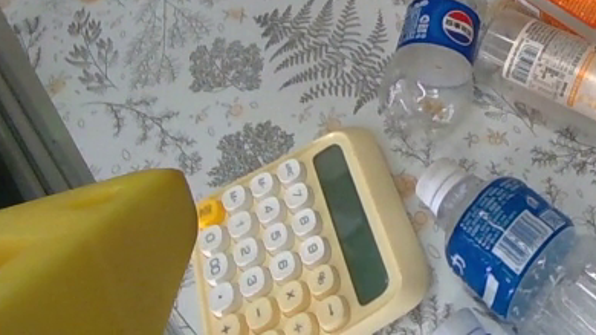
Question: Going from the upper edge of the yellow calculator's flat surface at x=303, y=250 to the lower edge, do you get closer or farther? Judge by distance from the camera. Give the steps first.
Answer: Normal (right, down, forward): [-0.31, -0.42, -0.85]
Result: closer

